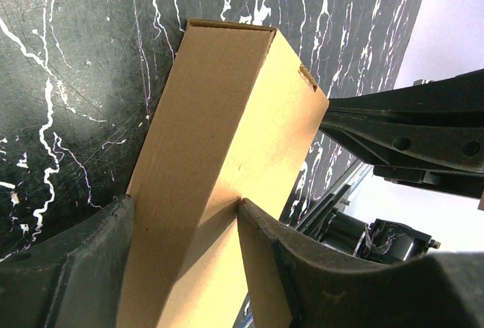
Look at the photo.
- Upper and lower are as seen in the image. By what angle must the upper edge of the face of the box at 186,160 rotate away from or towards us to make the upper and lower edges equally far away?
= Turn it 13° towards us.
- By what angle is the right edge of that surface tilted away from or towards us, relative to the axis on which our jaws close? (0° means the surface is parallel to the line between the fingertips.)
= 39° towards.
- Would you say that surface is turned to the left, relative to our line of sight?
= Yes.
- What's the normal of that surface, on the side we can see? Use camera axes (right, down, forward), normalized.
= x=-0.48, y=-0.17, z=-0.86
